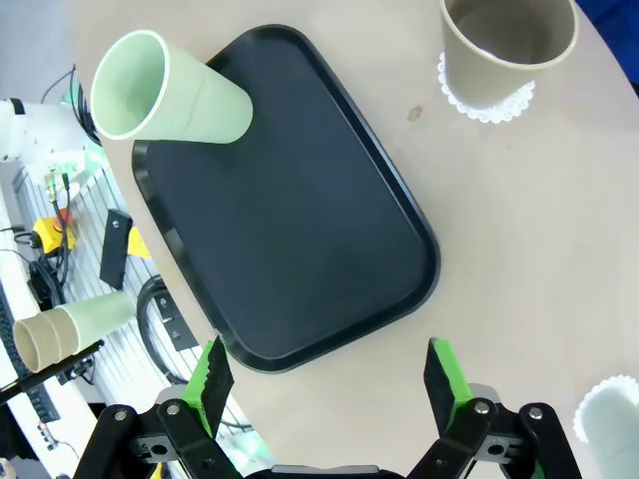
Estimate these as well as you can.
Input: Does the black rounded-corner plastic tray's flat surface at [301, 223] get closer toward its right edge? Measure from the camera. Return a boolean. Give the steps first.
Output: Normal (right, down, forward): (-0.28, 0.14, -0.95)
Result: True
